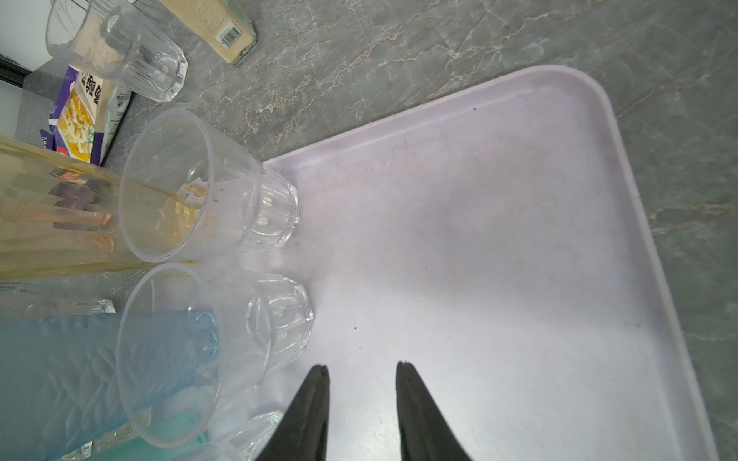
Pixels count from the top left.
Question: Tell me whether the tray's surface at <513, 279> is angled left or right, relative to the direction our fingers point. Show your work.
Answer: Normal (right, down, forward): [-0.36, -0.12, -0.93]
Fingers: [-0.04, -0.46, 0.89]
Result: left

